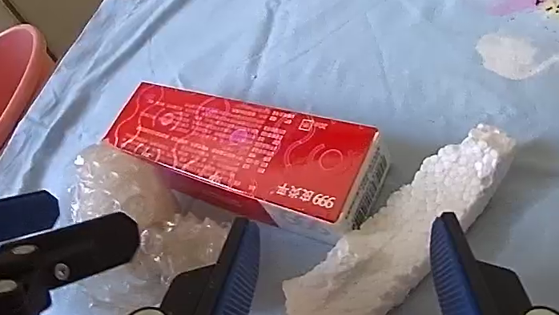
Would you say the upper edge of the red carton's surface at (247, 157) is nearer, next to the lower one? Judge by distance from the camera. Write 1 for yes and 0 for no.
0
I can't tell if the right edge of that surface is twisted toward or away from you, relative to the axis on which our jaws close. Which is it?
Toward me.
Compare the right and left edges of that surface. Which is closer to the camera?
The right edge.
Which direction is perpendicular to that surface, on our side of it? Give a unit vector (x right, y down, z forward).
x=-0.39, y=-0.51, z=-0.77
